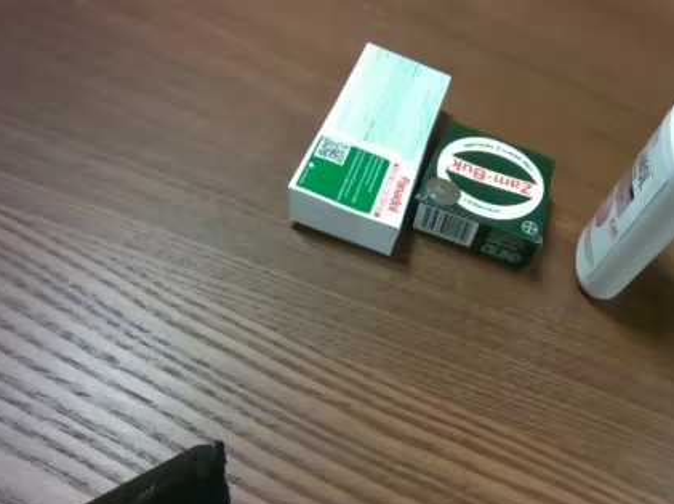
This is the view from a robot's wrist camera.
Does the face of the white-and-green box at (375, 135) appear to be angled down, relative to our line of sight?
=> nope
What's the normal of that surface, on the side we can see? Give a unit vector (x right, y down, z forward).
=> [0.07, -0.57, -0.82]
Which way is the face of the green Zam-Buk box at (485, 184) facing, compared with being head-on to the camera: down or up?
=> up
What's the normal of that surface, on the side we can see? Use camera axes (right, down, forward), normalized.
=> [0.01, -0.57, -0.82]
